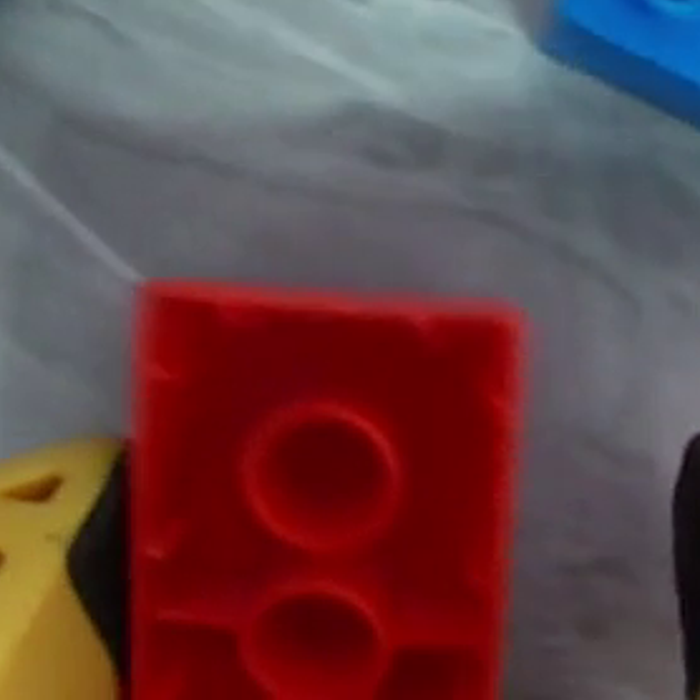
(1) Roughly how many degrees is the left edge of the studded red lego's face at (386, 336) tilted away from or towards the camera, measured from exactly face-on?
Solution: Away by 2 degrees.
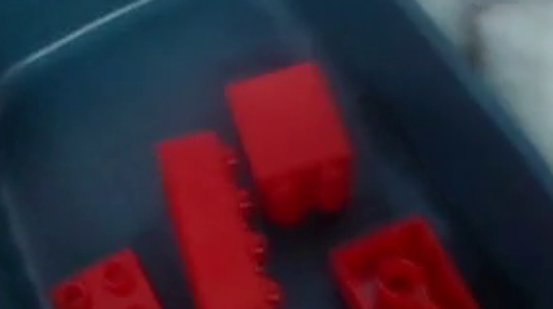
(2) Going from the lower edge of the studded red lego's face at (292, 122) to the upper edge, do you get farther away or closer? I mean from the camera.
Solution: Farther away.
